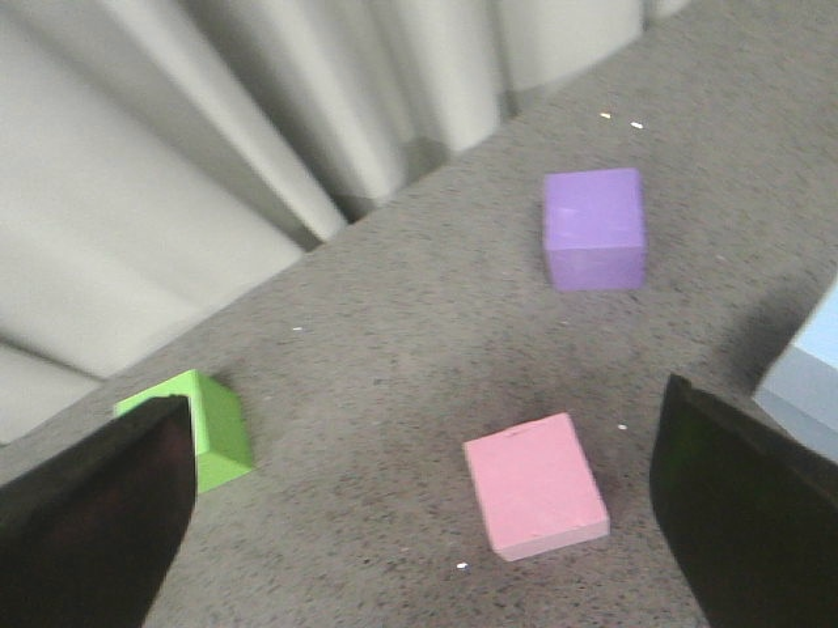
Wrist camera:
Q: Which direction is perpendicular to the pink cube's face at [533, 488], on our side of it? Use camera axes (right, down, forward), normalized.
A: [-0.27, -0.42, -0.87]
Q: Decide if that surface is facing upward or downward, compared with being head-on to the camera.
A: Upward.
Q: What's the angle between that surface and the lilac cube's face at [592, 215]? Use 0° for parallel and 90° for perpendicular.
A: 2 deg.
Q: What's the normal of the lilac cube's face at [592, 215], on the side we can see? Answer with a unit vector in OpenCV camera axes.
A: [-0.24, -0.41, -0.88]
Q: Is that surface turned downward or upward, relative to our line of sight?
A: Upward.
